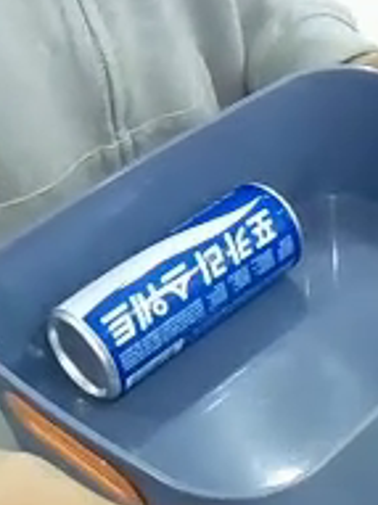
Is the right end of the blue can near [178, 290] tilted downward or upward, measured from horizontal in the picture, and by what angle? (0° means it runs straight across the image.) 34 deg up
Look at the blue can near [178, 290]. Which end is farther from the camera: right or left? right
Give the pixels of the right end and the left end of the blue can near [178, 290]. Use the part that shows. [295, 213] and [64, 371]
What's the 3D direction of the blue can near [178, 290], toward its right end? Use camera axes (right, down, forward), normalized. x=0.72, y=-0.48, z=0.50
